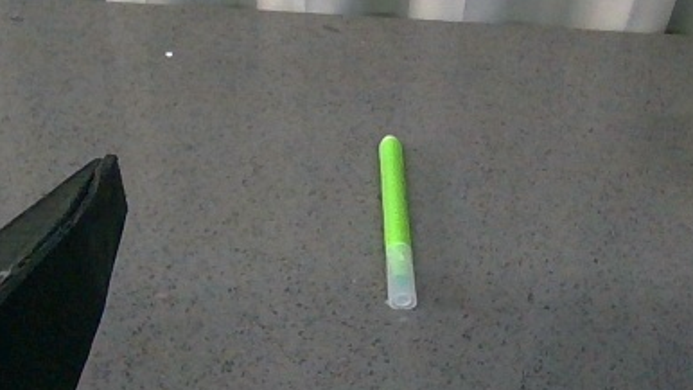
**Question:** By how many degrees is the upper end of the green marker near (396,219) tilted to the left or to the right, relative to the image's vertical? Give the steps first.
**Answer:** Ends: upper (389,135); lower (403,308)
Result: left by 5°

